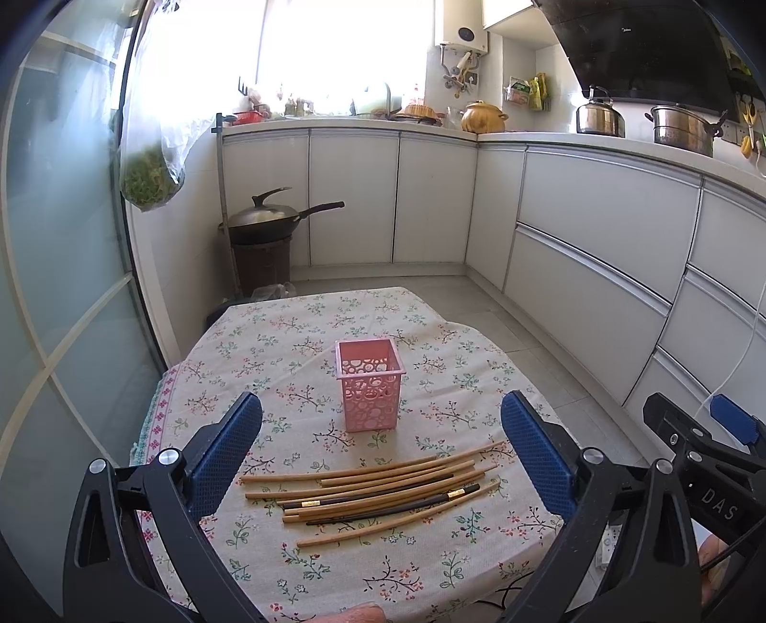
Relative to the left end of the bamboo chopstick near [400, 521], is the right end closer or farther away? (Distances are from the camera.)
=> Farther away.
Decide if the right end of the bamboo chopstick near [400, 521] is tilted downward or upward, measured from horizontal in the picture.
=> Up.
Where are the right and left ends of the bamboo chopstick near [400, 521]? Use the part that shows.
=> [499, 483] and [296, 543]
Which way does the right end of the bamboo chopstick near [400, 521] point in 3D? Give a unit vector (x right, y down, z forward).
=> x=0.95, y=-0.12, z=0.29
